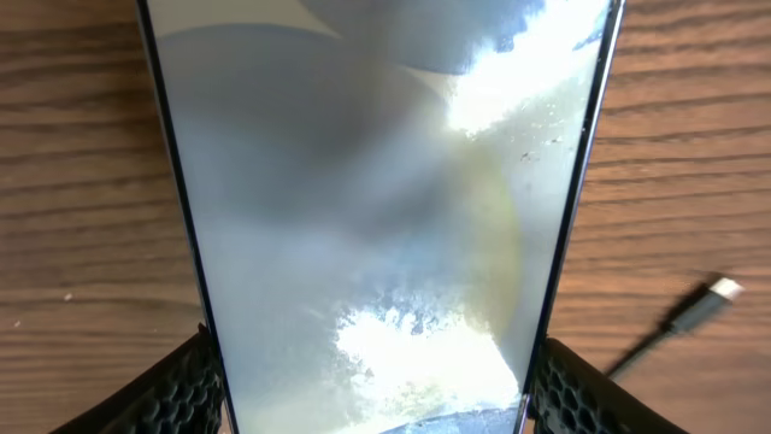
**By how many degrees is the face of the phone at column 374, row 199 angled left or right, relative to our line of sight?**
2° left

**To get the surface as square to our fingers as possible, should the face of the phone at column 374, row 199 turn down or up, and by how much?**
turn it 2° down

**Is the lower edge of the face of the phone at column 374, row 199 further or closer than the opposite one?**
further

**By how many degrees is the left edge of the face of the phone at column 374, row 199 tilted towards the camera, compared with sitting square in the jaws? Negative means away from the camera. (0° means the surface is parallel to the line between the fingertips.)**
0

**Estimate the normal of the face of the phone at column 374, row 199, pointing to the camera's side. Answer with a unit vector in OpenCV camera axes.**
[-0.01, 0.40, -0.91]

